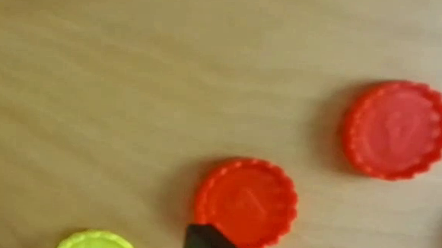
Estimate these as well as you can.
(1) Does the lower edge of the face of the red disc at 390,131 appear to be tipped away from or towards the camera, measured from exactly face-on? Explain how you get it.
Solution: Normal (right, down, forward): x=0.39, y=0.14, z=-0.91
Result: Away from the camera.
